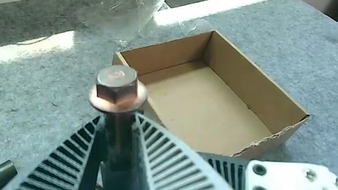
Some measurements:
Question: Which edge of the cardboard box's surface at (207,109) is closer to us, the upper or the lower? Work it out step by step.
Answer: Normal (right, down, forward): x=0.25, y=-0.67, z=-0.70
Result: lower

